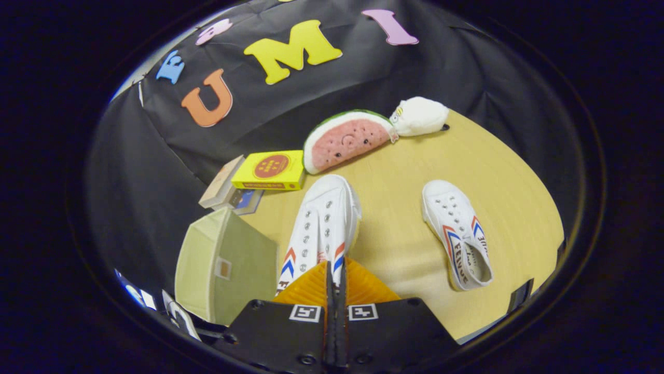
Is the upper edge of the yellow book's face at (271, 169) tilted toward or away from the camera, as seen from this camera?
away from the camera
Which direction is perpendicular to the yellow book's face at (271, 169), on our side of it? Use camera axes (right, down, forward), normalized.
[-0.06, -0.60, -0.80]
